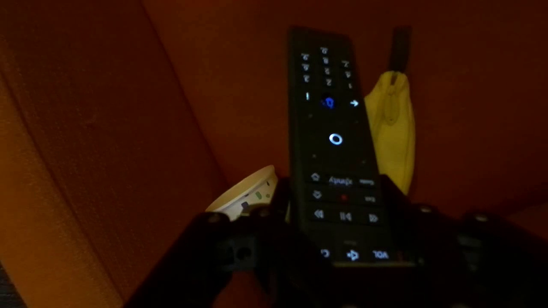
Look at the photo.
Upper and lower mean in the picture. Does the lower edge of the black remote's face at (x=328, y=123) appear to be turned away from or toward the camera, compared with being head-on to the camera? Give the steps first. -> Normal (right, down, forward): [0.15, -0.46, -0.88]
Result: toward the camera
